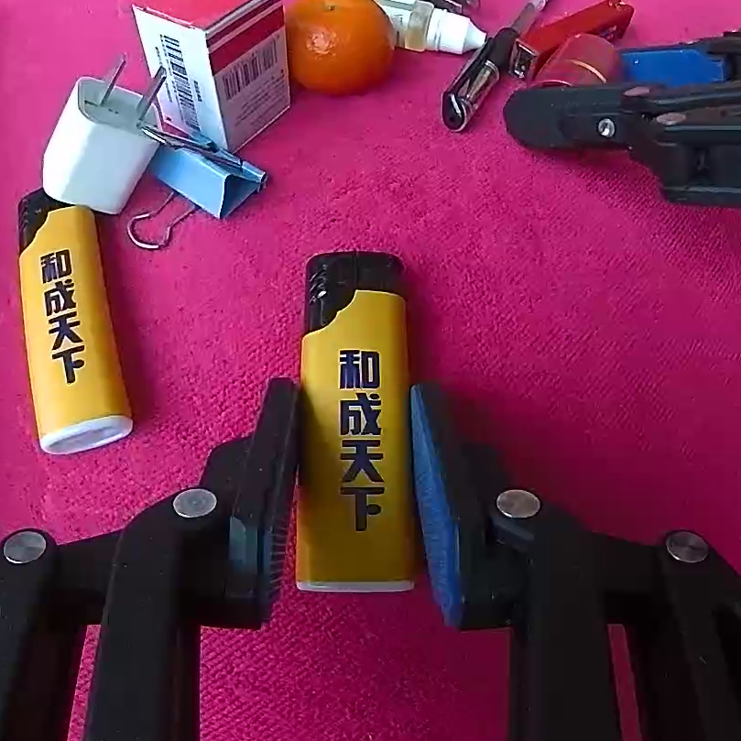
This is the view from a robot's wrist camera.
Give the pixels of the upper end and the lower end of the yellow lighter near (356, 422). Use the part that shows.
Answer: (355, 252) and (357, 591)
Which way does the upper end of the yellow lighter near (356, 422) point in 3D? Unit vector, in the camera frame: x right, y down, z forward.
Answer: [-0.02, -0.93, 0.36]
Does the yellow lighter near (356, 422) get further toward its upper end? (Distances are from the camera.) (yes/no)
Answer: yes
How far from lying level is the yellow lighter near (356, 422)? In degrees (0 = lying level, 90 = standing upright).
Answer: 2°
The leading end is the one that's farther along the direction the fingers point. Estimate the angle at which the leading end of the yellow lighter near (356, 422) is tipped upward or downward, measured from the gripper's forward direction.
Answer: upward by 43°
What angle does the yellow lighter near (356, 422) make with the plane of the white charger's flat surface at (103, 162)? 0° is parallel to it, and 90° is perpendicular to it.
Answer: 62°
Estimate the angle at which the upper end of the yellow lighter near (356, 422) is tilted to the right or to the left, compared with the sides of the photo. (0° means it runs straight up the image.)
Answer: 0°
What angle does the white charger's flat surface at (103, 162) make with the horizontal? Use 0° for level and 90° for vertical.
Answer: 82°
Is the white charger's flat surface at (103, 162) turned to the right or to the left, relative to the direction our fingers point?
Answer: to the right
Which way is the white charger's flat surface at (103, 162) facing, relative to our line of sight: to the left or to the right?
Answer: to the right
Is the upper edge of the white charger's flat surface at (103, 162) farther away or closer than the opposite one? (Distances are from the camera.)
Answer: closer
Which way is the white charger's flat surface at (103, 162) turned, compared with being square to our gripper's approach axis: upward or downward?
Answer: downward
